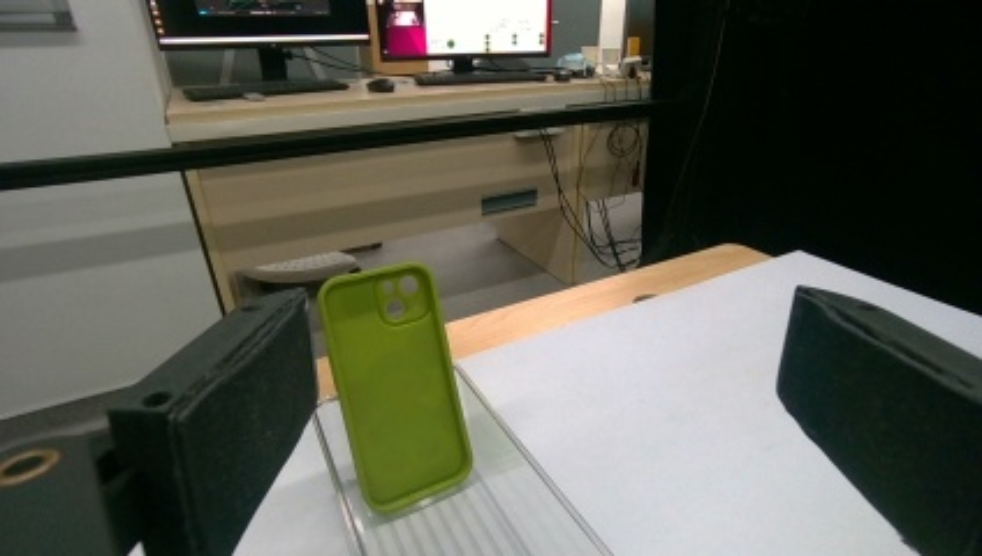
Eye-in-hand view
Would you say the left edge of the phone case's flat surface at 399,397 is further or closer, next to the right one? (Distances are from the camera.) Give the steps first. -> Normal (right, down, forward): [0.40, -0.04, -0.92]
Result: Closer
